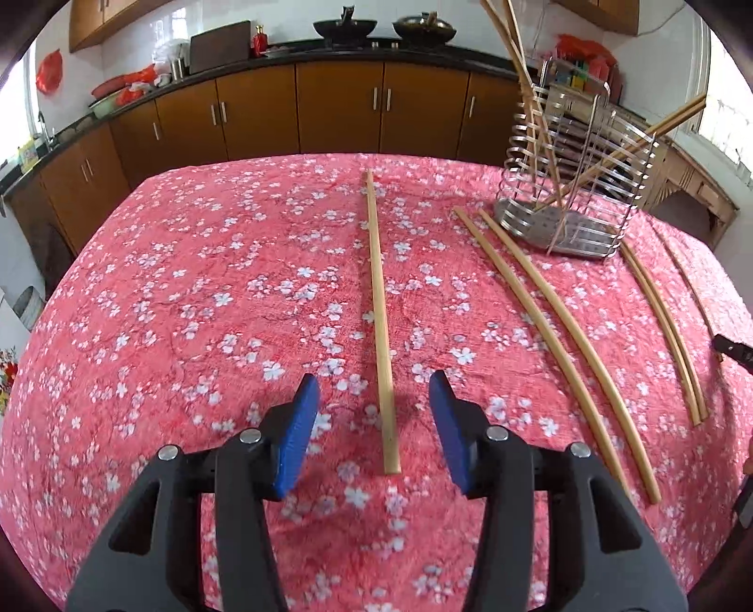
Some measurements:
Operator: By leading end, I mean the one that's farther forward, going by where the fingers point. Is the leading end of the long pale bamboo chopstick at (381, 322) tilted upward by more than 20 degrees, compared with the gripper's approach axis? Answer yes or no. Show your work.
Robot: Ends: upper (369, 169); lower (392, 474)
Axis, lower to upper (right, down, forward): [-0.05, -0.77, 0.63]
Fingers: [-0.01, -0.26, 0.96]
Result: Yes
